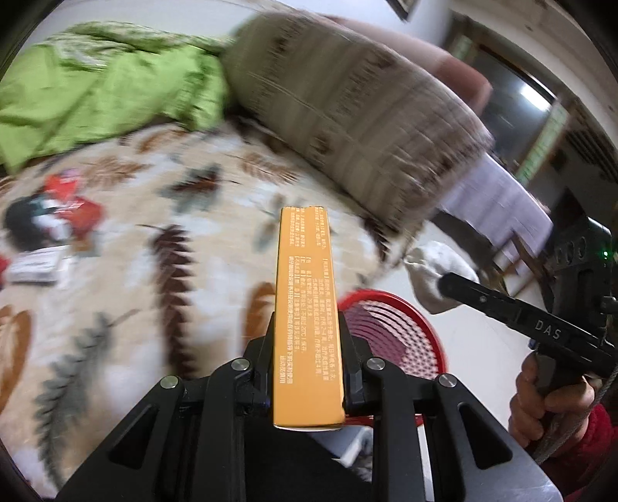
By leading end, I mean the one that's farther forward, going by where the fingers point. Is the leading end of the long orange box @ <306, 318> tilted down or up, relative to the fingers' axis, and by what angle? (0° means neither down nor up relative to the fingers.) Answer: 39° up
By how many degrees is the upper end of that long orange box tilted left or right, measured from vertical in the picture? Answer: 1° right
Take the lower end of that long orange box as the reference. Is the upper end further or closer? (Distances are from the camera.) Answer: further
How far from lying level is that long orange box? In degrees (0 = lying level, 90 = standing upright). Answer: 8°
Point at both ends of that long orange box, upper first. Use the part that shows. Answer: <308, 206> and <305, 429>
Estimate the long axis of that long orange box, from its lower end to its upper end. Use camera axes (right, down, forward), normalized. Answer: (0.01, -0.79, 0.61)
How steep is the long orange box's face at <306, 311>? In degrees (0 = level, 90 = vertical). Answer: 21°
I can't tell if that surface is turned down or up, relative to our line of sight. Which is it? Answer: up
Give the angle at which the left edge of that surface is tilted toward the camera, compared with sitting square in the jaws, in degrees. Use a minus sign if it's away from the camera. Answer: 0
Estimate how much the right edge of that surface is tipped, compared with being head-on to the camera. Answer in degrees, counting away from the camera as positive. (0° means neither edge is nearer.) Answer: 0
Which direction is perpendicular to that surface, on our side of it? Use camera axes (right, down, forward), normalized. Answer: (0.02, -0.61, -0.79)
